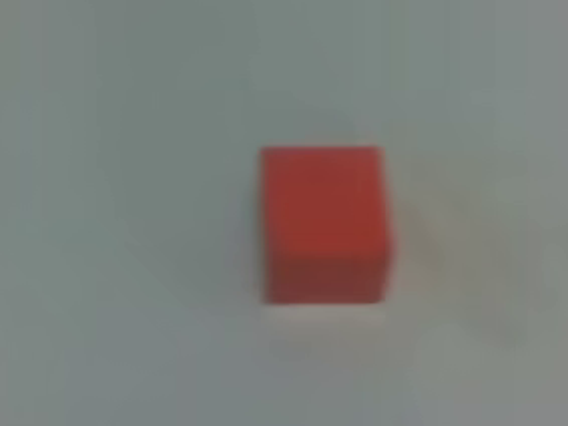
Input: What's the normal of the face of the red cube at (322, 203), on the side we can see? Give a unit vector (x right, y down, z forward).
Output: (0.09, -0.45, -0.89)
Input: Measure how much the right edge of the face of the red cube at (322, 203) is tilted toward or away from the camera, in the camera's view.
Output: Away by 8°
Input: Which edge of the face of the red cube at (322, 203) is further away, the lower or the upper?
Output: Upper
